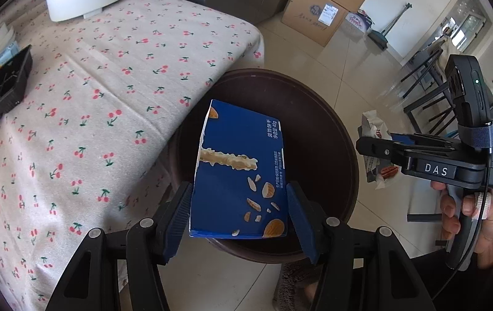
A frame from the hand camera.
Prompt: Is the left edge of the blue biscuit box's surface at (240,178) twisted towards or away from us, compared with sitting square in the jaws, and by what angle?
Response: 21 degrees towards

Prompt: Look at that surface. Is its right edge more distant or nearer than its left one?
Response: more distant

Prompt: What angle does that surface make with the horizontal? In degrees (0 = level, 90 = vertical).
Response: 7 degrees

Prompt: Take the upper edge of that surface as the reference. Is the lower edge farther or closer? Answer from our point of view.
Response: closer

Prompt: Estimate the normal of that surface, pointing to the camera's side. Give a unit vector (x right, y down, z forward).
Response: (0.40, -0.38, -0.83)

